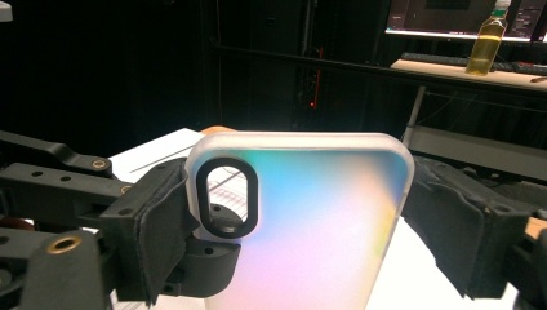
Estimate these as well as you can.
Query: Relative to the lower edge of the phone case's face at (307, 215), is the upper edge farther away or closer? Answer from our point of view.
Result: Closer.
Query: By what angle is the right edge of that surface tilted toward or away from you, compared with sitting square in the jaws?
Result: 0°.
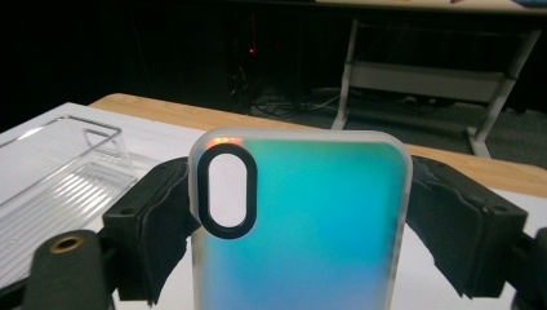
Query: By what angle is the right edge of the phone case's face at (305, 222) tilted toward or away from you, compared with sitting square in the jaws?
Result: 0°.
